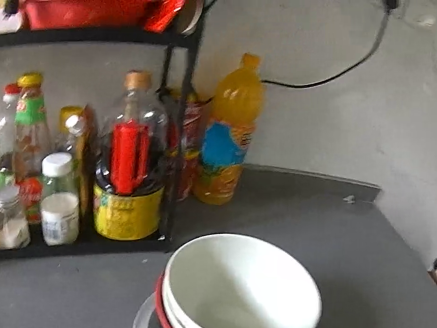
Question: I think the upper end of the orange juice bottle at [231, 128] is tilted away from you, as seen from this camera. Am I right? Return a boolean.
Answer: false

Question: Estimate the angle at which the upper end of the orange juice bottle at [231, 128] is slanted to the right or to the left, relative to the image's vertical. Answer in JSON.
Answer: {"direction": "right", "degrees": 15}

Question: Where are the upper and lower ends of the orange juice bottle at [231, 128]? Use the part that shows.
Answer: [251, 54] and [212, 204]

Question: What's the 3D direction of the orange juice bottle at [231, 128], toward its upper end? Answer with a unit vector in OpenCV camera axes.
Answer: x=0.22, y=-0.91, z=-0.36

